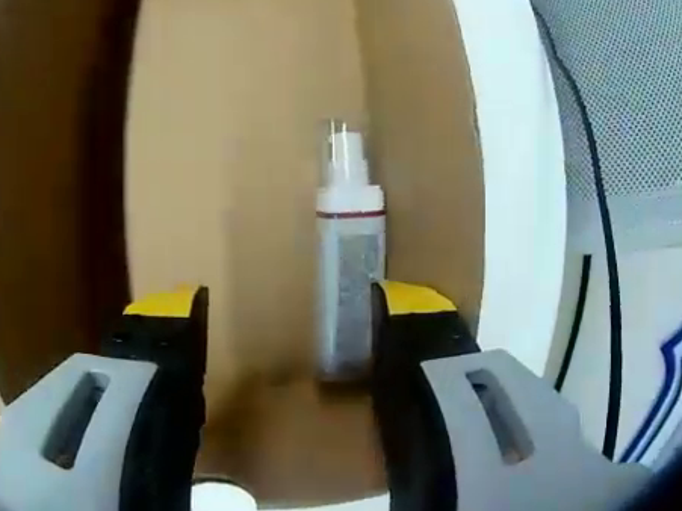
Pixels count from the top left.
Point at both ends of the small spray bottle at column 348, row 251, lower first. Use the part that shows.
column 341, row 380 and column 347, row 119
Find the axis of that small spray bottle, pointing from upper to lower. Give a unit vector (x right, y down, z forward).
x=-0.01, y=0.99, z=0.12
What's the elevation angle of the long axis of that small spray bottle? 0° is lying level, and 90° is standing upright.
5°
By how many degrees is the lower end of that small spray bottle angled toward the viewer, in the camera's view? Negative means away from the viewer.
-8
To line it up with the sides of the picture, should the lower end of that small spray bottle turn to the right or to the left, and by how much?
turn it 1° to the right
